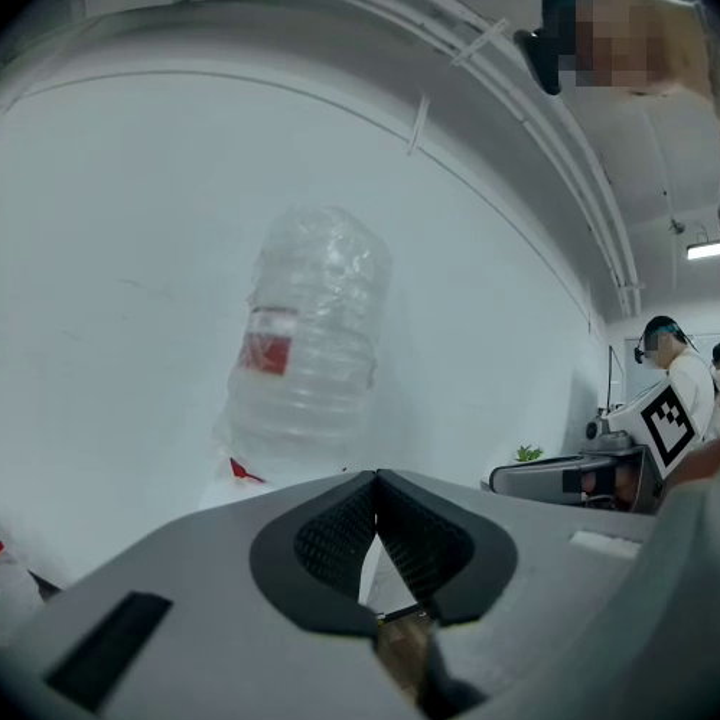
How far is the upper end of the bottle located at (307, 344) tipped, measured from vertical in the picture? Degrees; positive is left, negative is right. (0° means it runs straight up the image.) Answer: -13
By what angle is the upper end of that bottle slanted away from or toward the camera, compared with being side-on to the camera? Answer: away by 5°
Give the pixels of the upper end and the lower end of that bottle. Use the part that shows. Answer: (344, 210) and (283, 482)
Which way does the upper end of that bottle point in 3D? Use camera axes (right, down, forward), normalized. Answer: [0.20, -0.98, 0.04]
